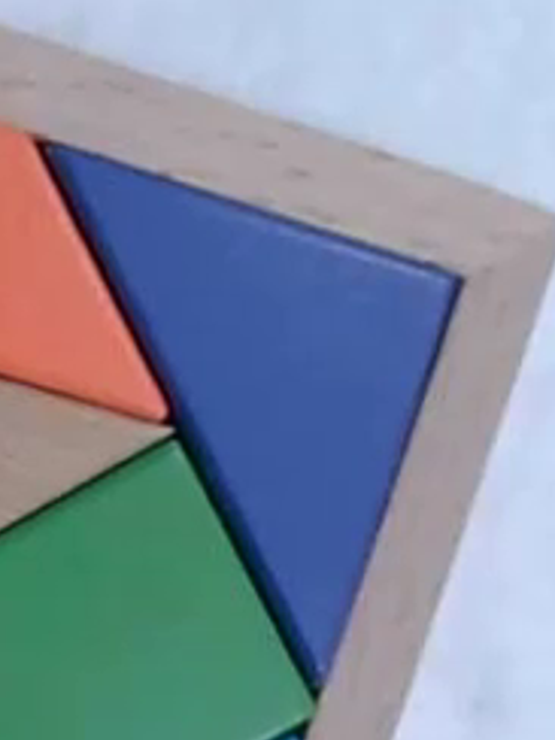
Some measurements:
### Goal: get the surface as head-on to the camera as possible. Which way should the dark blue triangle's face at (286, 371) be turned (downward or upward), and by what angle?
turn it 6 degrees down

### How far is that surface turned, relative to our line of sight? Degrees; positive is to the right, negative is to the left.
22

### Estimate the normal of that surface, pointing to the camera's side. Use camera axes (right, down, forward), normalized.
(0.36, -0.09, -0.93)

